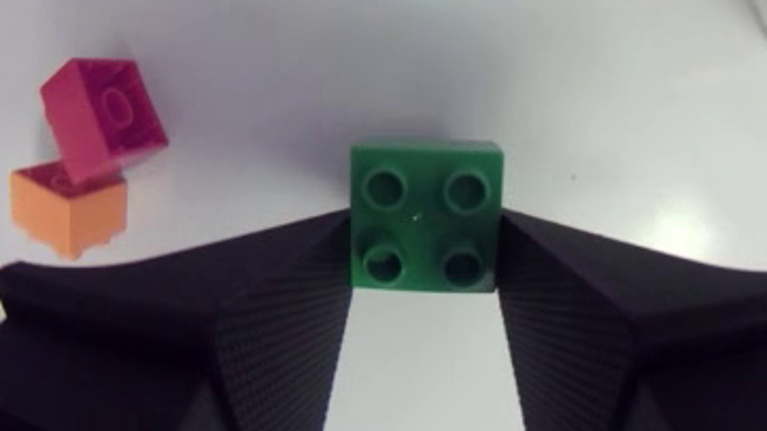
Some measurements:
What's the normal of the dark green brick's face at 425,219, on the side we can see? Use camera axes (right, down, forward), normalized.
(-0.12, 0.30, -0.95)
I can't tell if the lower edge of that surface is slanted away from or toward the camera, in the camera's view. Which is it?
away
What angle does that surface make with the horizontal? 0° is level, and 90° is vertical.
2 degrees
